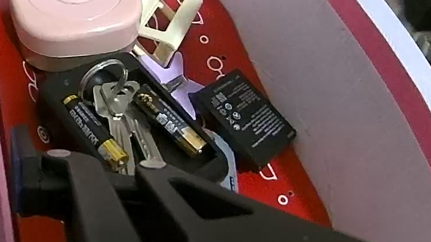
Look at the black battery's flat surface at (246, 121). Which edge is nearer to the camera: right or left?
Left.
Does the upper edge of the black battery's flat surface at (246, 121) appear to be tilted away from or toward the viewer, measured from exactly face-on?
Away.
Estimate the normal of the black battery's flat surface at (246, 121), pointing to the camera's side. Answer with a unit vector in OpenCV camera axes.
(0.41, -0.60, -0.68)
